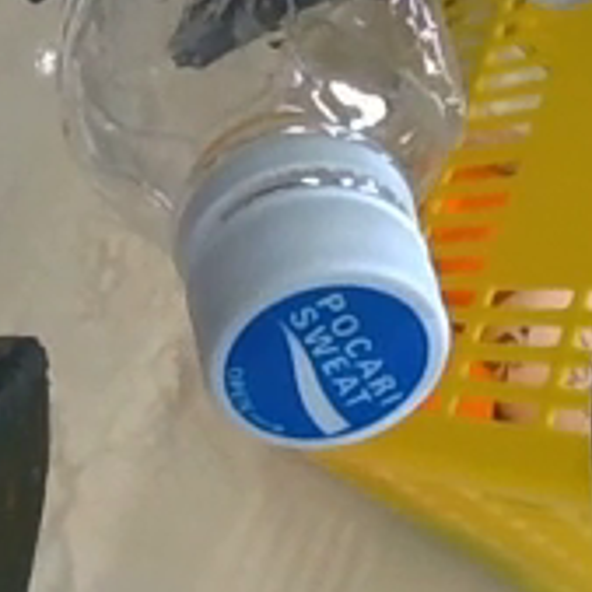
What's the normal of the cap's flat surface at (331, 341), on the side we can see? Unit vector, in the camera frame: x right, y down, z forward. (0.10, 0.56, -0.82)
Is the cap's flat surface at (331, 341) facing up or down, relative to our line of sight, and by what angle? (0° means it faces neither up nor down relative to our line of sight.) Down by 37 degrees.
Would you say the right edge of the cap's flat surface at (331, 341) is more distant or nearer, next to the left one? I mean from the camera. More distant.
